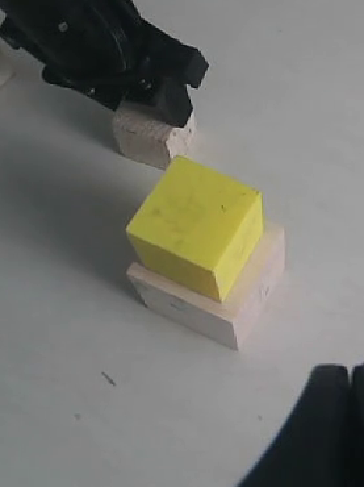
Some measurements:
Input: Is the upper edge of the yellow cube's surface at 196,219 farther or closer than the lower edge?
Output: farther
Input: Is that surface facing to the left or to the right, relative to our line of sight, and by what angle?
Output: left by 8°
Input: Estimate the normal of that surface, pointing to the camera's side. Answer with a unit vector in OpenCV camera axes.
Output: [-0.14, -0.39, -0.91]
